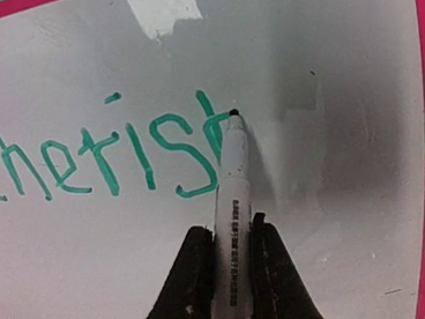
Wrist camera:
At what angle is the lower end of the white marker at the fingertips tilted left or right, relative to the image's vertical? 2 degrees left
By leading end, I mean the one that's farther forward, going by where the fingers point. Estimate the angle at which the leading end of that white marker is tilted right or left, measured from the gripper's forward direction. 2 degrees right
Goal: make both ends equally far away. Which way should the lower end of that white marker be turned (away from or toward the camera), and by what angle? Turn it 51 degrees away from the camera
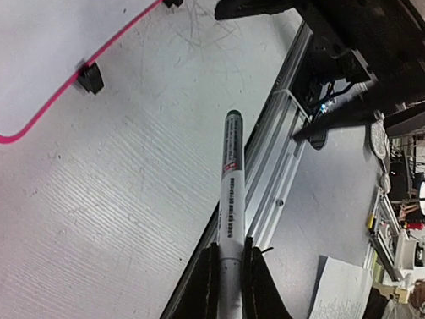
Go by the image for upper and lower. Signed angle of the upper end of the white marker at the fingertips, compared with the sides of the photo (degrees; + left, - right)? -2
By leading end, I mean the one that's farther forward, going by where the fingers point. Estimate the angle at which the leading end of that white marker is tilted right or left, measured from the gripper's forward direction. 2 degrees right
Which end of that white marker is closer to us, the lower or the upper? Lower
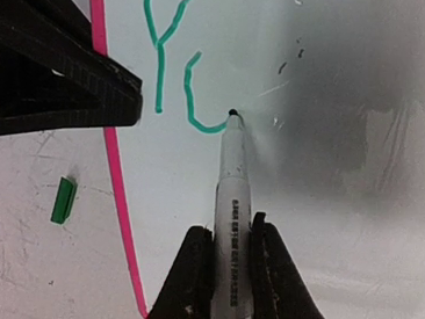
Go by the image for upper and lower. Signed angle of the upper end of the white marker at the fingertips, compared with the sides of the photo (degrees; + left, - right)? 0
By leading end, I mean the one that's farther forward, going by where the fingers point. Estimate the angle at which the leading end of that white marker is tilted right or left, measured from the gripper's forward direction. 1 degree right
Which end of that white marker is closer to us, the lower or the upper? Lower
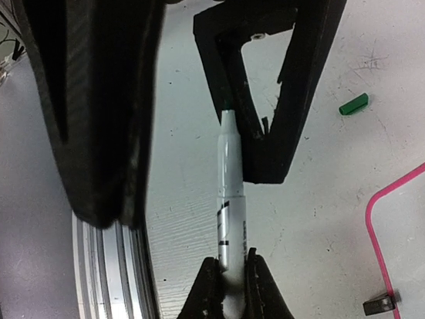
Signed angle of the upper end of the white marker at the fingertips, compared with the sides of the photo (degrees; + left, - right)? 1
